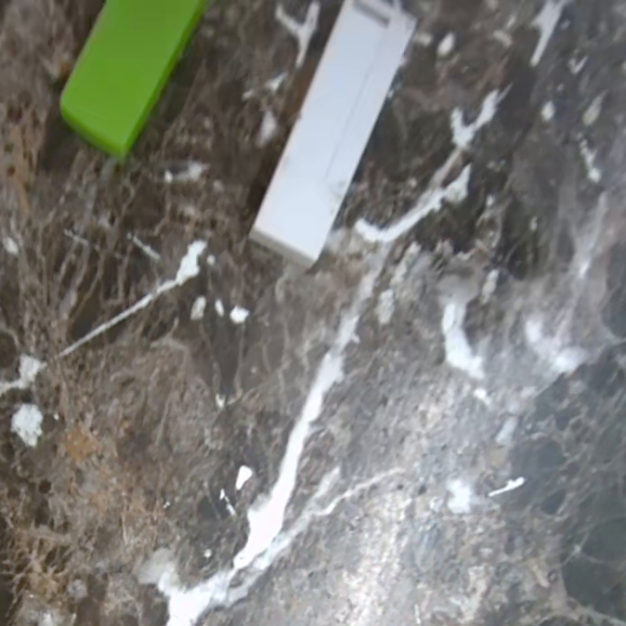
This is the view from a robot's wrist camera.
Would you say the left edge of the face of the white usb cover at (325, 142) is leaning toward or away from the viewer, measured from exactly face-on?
toward
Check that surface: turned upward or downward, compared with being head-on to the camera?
up
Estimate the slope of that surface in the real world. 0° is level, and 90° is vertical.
1°
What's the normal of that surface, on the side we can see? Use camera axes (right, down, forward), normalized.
(0.29, -0.21, -0.93)
